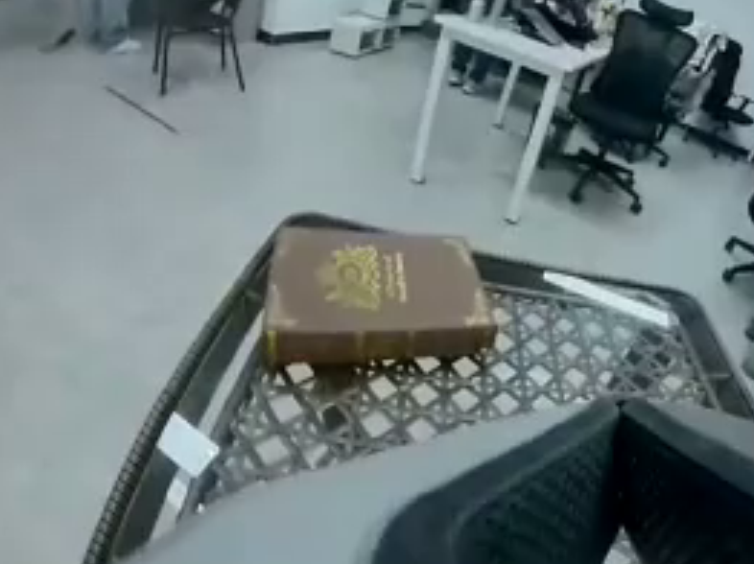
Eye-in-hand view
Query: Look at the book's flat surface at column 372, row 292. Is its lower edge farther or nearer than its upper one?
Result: Nearer.
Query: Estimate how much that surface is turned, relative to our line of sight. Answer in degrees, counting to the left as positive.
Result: -6
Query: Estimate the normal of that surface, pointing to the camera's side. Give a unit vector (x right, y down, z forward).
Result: [0.08, -0.73, -0.68]
